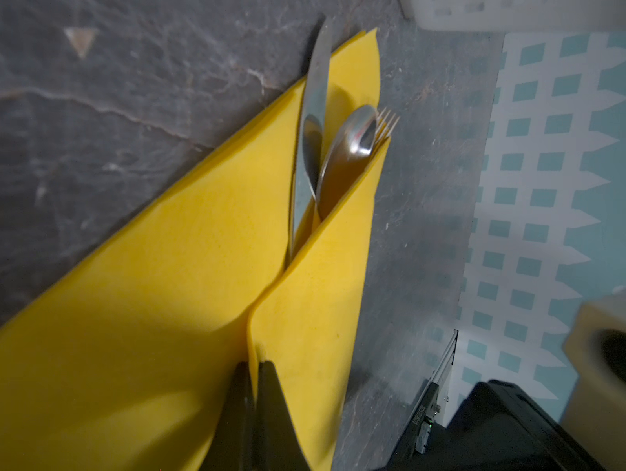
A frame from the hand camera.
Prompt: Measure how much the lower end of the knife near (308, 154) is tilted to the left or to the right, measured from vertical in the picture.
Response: left by 7°

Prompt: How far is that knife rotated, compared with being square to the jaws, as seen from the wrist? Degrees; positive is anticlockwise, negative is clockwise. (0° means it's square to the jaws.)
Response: -8

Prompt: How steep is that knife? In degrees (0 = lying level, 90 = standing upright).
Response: 1°

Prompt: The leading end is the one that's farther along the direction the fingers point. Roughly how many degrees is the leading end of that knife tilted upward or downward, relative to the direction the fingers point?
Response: up by 66°

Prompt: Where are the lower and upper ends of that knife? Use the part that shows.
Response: (294, 263) and (324, 19)

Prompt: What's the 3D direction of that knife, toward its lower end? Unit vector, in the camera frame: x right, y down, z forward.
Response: x=-0.13, y=0.99, z=0.04

